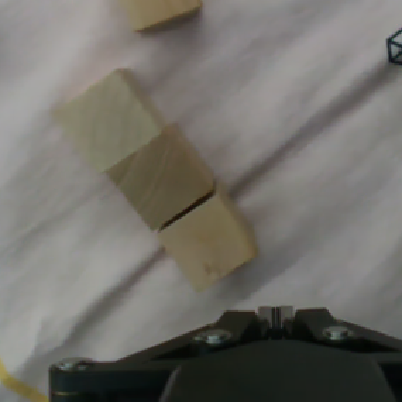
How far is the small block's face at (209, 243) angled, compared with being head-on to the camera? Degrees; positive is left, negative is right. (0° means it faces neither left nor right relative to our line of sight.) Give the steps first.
Normal (right, down, forward): [-0.03, 0.20, -0.98]
Result: 1
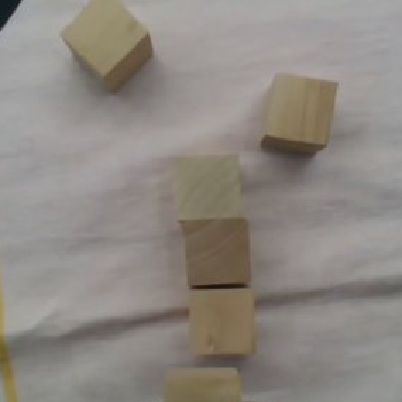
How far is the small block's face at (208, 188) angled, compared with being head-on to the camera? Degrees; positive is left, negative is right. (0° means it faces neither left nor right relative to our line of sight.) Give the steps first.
Normal (right, down, forward): [-0.02, -0.10, -1.00]
Result: 1
